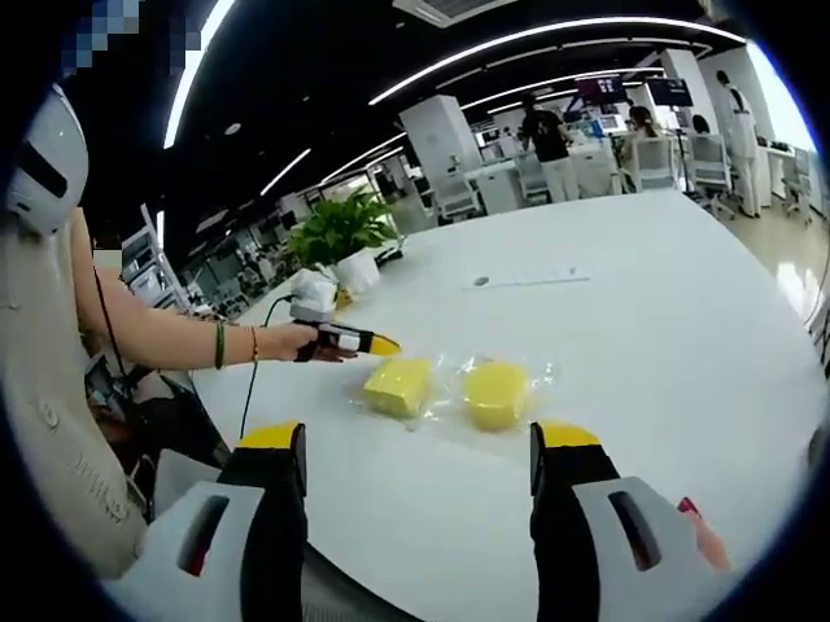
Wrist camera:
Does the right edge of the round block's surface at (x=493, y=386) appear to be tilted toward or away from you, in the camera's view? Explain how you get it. Normal (right, down, forward): (-0.42, -0.78, -0.46)
Result: Toward me
